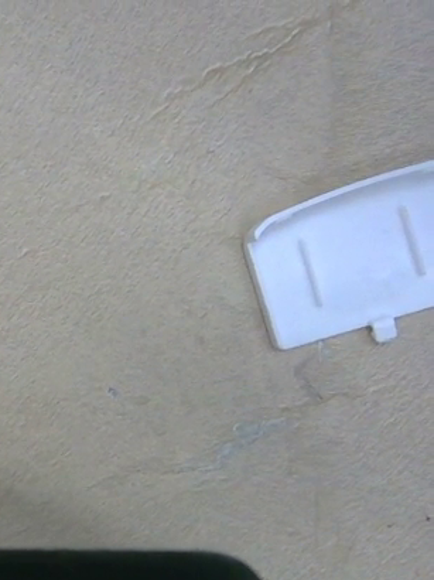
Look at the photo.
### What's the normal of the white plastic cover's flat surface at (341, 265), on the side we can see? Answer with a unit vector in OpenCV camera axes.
[0.39, 0.02, -0.92]

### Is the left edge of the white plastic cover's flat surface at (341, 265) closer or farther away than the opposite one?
closer

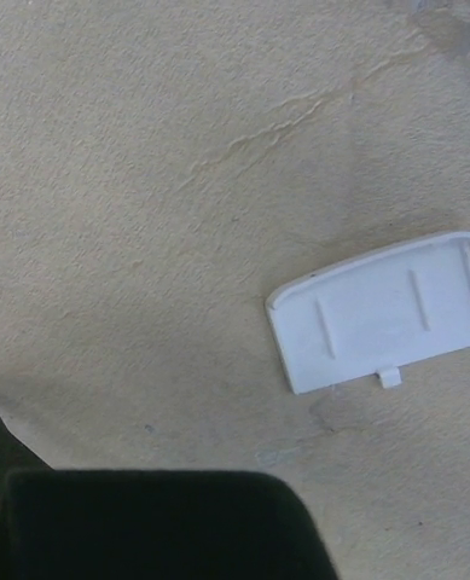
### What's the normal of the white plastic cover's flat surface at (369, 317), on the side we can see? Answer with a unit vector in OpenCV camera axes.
[0.30, 0.25, -0.92]

